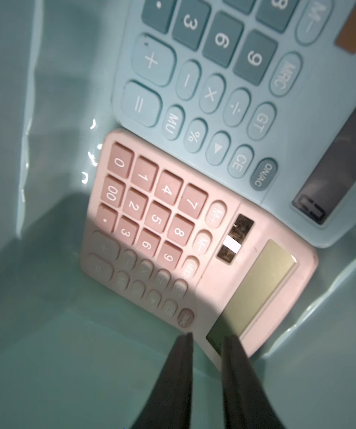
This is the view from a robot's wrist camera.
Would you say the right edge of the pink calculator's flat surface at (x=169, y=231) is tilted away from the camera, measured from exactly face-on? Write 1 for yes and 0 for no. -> 0
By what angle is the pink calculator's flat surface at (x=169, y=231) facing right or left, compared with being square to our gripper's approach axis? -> 13 degrees left.
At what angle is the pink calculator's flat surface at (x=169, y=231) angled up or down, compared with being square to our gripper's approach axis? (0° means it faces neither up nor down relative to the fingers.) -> 2 degrees up.
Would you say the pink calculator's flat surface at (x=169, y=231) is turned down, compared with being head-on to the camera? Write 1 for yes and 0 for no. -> 1
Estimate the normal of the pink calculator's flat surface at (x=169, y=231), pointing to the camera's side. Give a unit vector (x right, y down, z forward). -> (-0.35, 0.42, -0.84)
